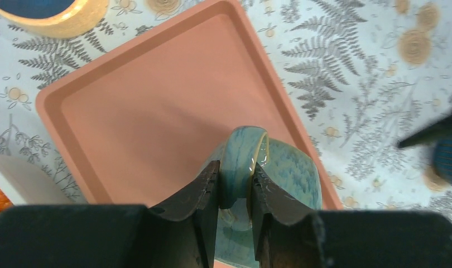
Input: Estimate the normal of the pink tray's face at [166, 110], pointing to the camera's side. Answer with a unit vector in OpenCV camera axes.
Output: [0.06, 0.04, -1.00]
